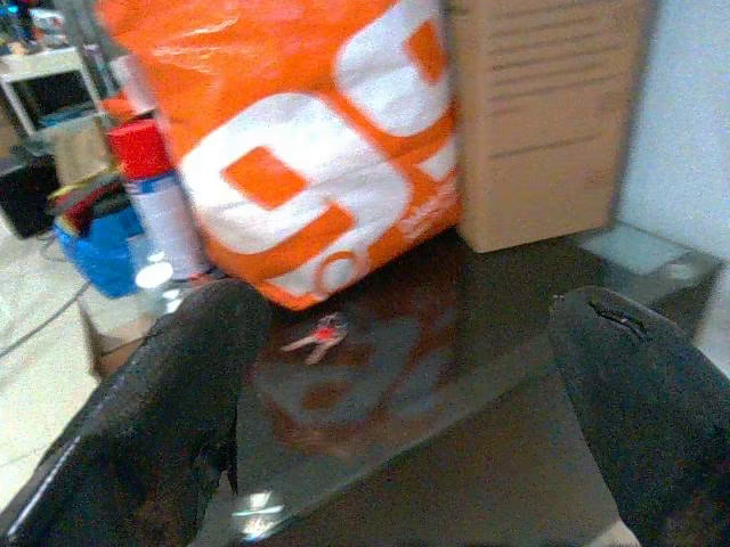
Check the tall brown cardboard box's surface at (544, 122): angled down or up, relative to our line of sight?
down
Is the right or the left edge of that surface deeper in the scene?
right
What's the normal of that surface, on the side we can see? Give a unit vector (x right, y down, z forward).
(0.23, 0.52, -0.82)
